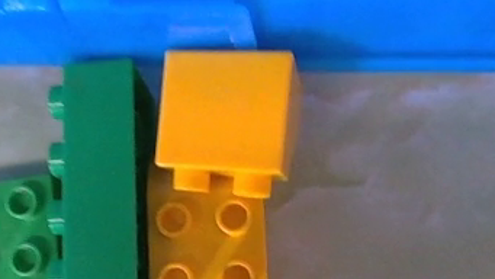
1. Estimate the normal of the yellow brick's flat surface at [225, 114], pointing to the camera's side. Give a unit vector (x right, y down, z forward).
x=-0.12, y=-0.21, z=-0.97
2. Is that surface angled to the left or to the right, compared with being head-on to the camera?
Left.
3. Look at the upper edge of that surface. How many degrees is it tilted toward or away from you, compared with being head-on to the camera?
Away by 15 degrees.
